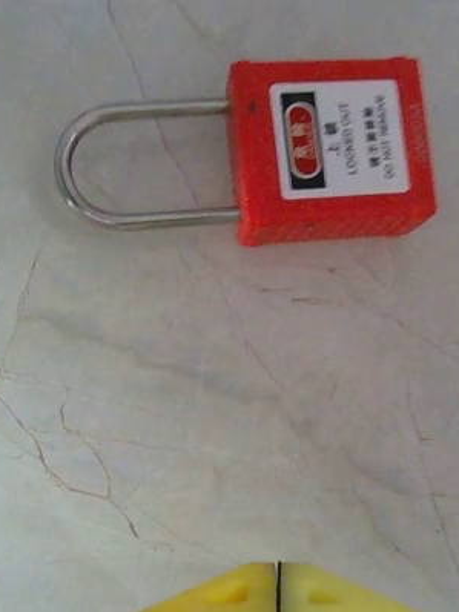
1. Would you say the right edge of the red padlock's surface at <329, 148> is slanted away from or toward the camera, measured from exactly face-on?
away from the camera
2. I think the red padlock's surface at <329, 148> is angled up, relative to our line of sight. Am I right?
yes
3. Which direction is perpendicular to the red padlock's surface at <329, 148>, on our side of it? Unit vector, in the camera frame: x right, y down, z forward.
[0.08, -0.15, -0.99]
